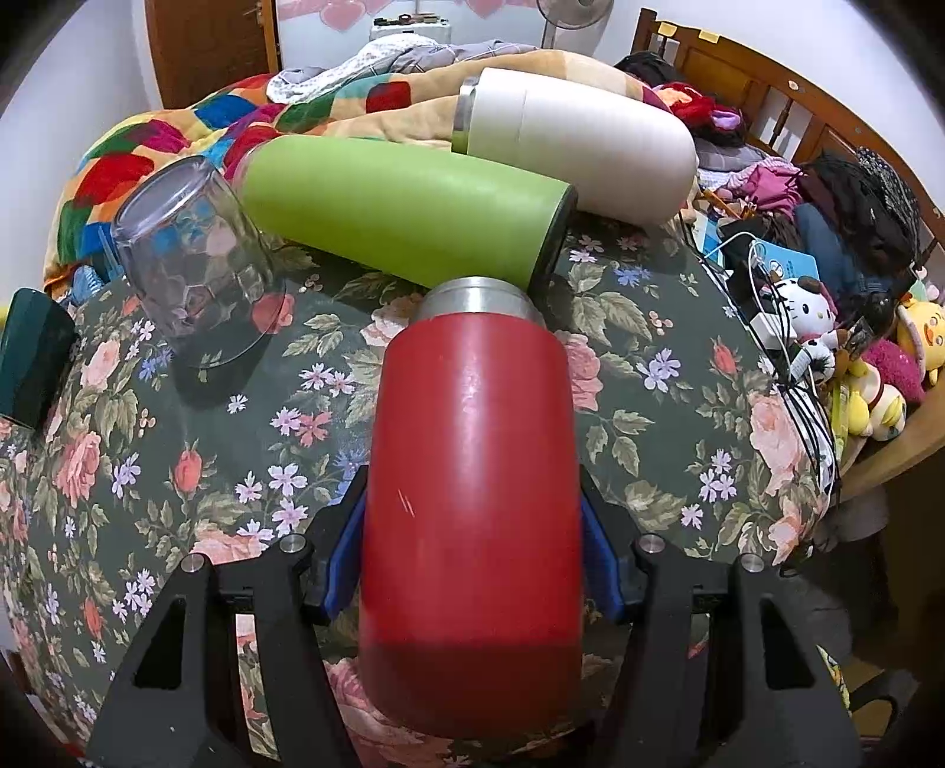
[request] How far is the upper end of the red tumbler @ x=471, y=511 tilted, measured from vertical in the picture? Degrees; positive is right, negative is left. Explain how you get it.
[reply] Ends: upper x=474, y=277; lower x=469, y=738
Result: 1
